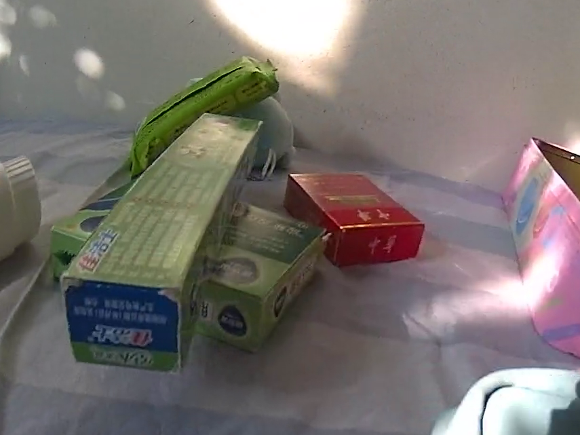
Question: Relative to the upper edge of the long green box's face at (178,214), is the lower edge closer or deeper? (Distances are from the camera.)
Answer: closer

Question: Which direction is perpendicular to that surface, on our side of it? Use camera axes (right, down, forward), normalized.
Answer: x=0.18, y=-0.90, z=-0.40

